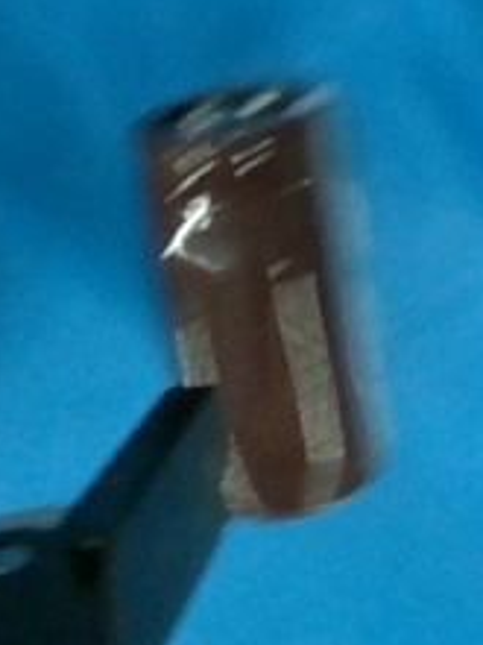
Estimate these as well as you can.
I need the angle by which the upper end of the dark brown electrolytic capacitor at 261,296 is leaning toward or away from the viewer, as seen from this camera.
Toward the viewer by 17 degrees

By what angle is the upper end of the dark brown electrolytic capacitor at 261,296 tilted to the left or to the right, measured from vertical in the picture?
To the left by 14 degrees

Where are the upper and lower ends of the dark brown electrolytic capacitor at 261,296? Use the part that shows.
209,94 and 315,508

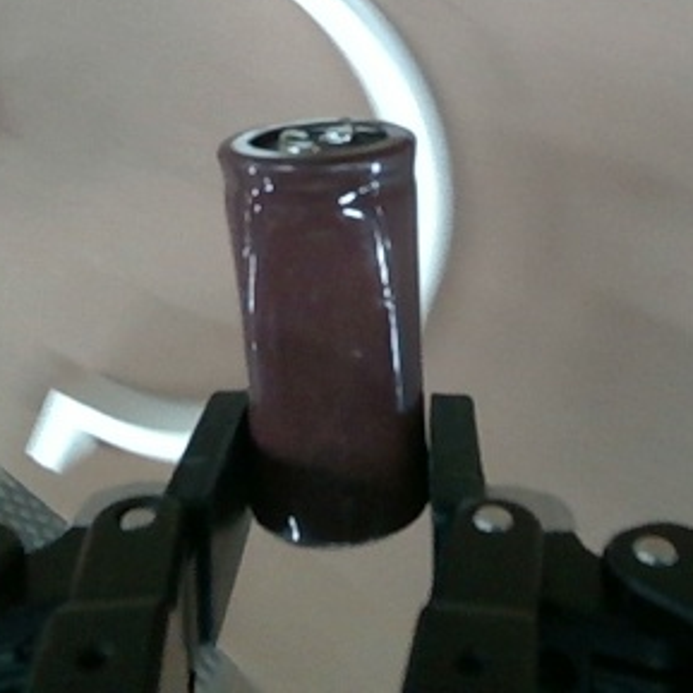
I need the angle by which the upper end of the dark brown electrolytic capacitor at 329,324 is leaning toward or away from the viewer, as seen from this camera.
Toward the viewer by 18 degrees

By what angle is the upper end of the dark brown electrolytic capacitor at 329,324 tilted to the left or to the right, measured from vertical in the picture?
To the left by 2 degrees

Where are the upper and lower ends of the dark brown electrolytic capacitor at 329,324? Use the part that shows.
321,121 and 337,544

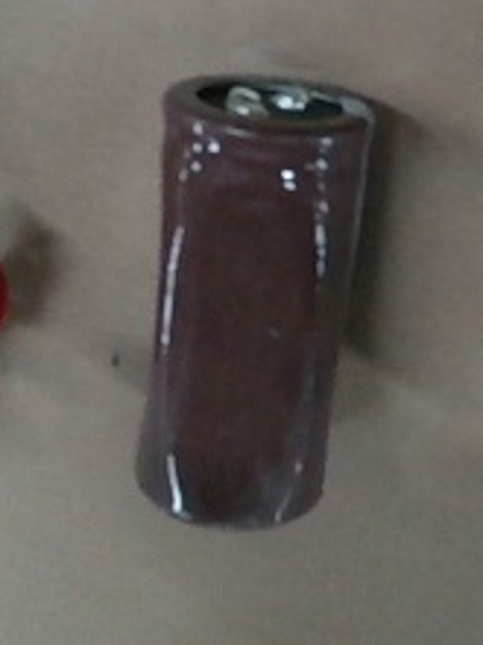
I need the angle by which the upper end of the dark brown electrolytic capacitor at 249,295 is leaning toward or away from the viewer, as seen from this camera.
Toward the viewer by 23 degrees

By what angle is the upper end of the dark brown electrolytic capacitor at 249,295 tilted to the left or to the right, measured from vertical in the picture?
To the right by 4 degrees

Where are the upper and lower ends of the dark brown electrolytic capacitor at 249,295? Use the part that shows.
265,78 and 231,526

